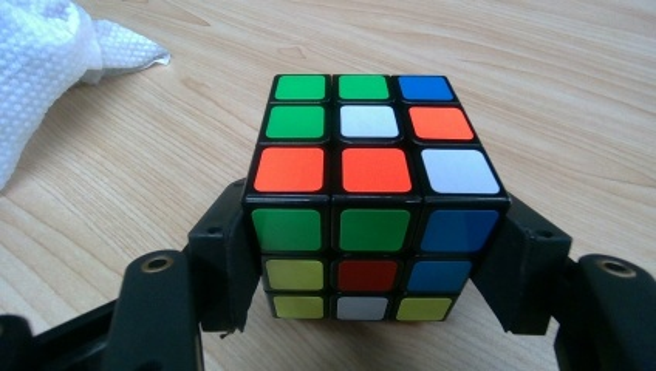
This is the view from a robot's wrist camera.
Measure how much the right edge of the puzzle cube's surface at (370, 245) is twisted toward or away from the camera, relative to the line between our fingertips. 0 deg
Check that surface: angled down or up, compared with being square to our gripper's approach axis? down
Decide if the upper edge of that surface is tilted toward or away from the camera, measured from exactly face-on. toward
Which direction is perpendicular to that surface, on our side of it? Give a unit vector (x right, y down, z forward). [0.00, 0.66, -0.75]
